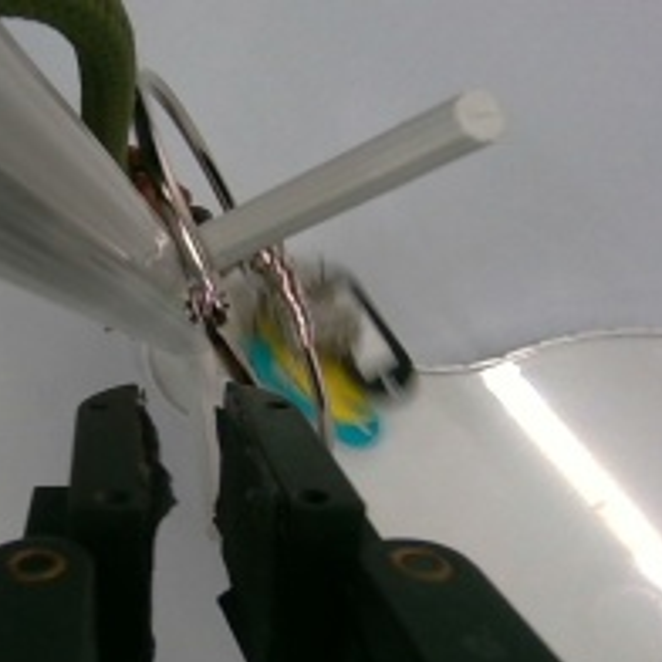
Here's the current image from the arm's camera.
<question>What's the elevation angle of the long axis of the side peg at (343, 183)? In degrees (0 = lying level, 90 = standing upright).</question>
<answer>32°</answer>
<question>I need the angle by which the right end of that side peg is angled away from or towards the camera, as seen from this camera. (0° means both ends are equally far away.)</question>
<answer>towards the camera by 28°</answer>
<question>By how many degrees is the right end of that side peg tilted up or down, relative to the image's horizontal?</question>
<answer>up by 25°</answer>
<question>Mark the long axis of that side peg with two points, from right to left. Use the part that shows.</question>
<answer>(501, 108) and (205, 248)</answer>
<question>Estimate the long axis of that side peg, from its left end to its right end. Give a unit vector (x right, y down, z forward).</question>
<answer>(0.82, -0.25, -0.51)</answer>
